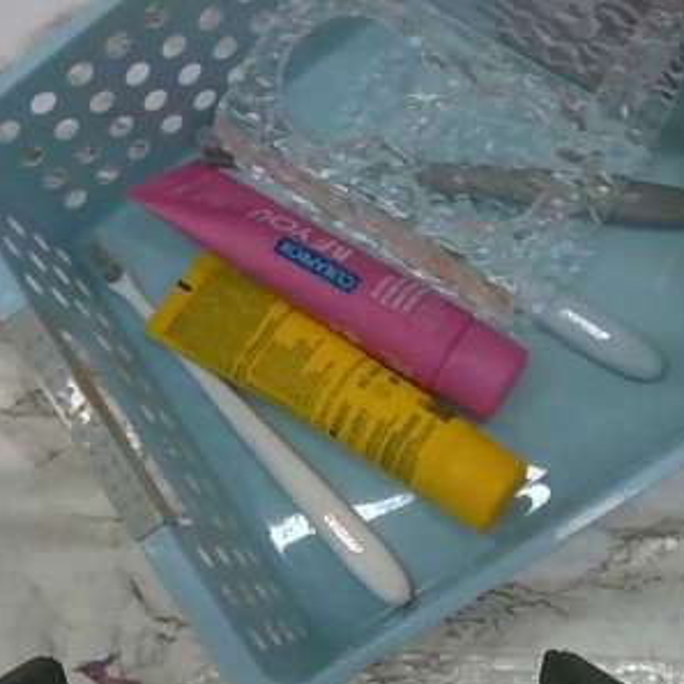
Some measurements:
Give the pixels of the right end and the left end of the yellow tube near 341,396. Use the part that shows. 509,502 and 167,287
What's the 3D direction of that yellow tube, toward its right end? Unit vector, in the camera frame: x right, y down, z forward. [0.78, 0.46, -0.42]
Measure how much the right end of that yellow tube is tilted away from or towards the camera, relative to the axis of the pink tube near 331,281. towards by 8°
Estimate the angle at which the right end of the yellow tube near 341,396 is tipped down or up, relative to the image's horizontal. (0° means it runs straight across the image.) down by 32°
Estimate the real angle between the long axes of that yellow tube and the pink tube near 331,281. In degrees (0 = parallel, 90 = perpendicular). 8°
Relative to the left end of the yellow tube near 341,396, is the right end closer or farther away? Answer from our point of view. closer
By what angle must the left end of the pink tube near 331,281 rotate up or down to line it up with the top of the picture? turn it down by 31°
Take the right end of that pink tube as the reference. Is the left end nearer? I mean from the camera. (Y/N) N
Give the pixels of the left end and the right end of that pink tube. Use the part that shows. 140,167 and 510,390
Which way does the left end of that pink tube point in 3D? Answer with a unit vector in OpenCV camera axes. [-0.82, -0.49, 0.30]
